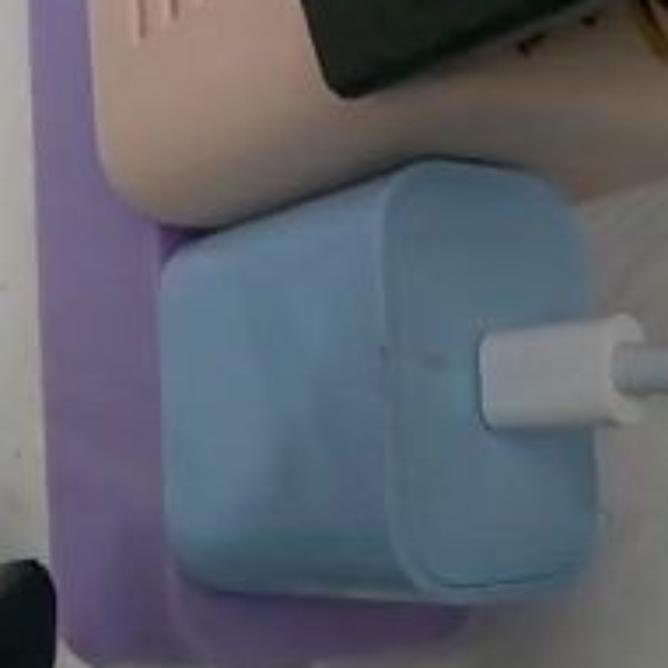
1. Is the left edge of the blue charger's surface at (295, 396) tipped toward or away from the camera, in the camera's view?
Away
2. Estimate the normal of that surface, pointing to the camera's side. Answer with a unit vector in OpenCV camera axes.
[-0.80, -0.02, -0.60]
